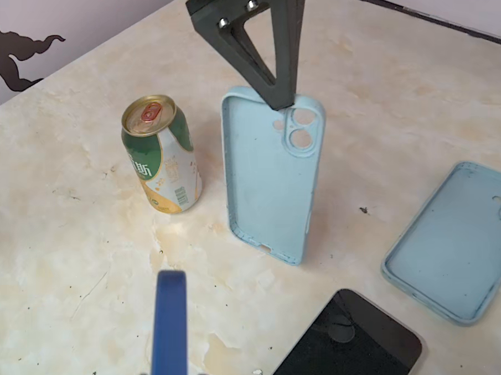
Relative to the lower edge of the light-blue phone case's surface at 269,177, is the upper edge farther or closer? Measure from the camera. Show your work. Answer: Normal (right, down, forward): [-0.48, 0.61, -0.63]
Result: closer
